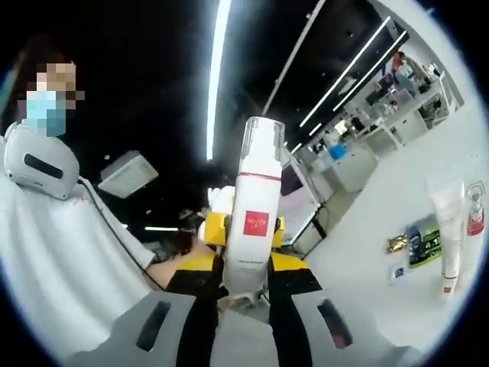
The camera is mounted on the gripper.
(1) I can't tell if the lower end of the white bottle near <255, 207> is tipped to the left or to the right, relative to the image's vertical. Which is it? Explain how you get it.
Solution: Ends: lower <240, 296>; upper <267, 118>
Result: Left.
